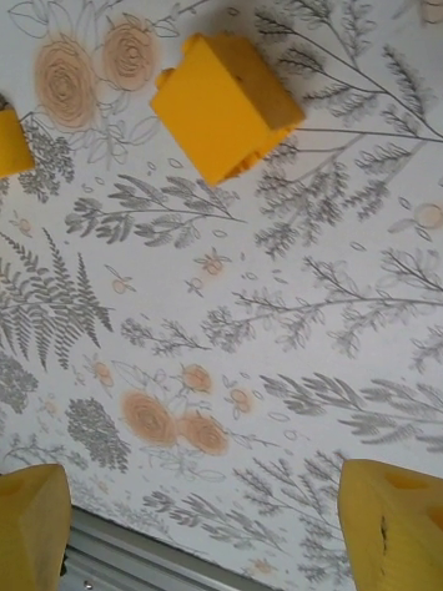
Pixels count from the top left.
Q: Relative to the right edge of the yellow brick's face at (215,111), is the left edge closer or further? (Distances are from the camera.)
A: further
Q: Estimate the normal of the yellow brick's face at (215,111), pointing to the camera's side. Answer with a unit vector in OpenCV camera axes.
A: (-0.48, 0.40, -0.78)
